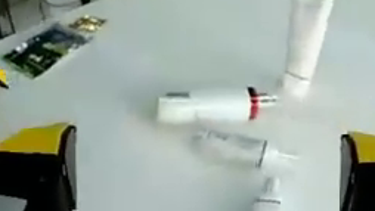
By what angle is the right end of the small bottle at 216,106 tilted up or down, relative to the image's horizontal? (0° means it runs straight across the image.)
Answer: 4 degrees up
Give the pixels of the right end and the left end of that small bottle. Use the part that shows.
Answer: 275,100 and 156,109
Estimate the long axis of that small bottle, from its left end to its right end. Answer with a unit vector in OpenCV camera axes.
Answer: x=1.00, y=-0.05, z=0.04
